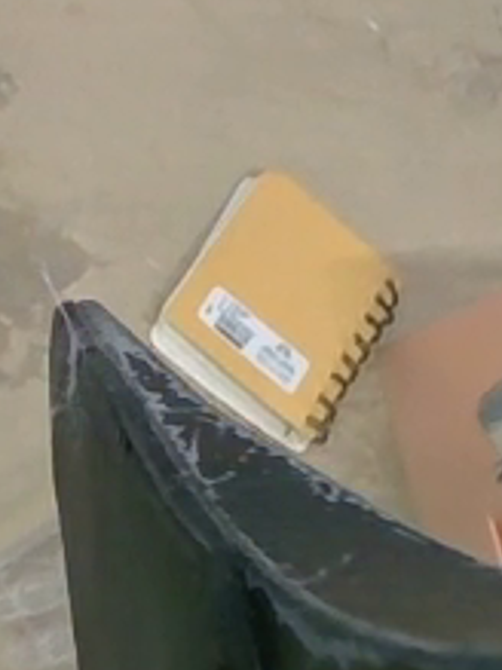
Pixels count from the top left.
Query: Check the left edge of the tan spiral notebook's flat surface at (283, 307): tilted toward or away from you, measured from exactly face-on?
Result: toward me
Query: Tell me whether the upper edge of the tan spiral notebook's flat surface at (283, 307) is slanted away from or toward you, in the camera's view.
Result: away from me
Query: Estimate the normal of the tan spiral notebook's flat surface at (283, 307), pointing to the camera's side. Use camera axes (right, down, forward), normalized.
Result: x=0.50, y=-0.37, z=-0.78
